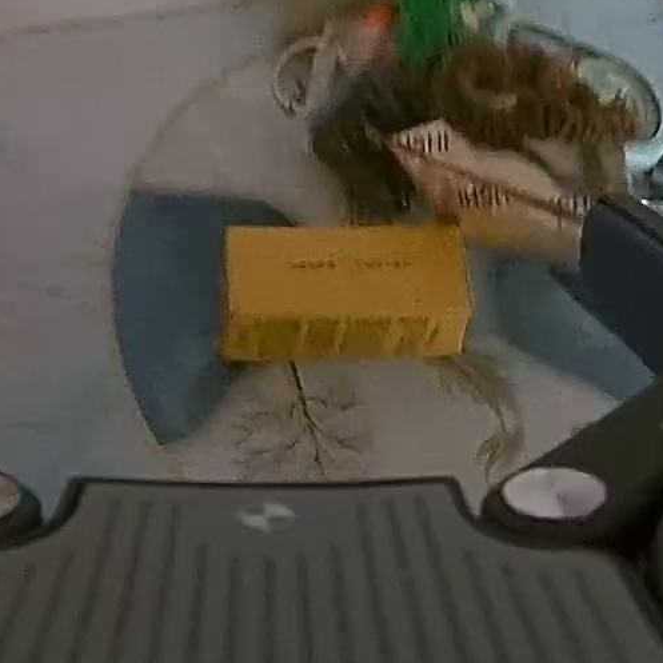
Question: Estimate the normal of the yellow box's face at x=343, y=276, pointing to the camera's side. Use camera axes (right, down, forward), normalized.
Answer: (0.12, -0.43, -0.90)

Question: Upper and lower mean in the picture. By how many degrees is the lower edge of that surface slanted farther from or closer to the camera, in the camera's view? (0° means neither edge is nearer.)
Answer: closer by 29°

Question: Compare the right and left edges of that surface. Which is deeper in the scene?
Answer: right

